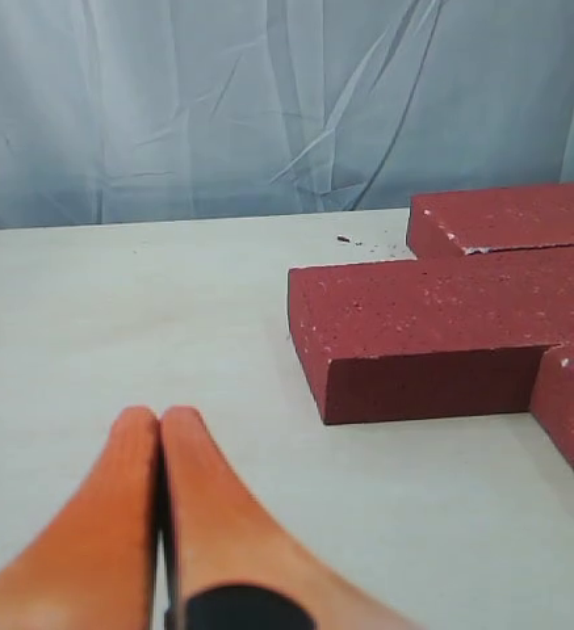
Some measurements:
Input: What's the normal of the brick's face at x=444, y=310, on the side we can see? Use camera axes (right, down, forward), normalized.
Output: (0.03, -0.85, -0.52)
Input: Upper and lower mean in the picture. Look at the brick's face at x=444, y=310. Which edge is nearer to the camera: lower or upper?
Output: the lower edge
